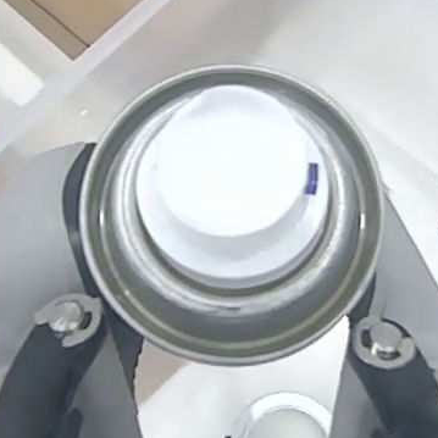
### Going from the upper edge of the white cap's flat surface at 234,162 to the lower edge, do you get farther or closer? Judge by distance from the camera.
closer

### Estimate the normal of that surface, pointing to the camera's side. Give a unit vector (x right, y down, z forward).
[-0.01, -0.16, -0.99]

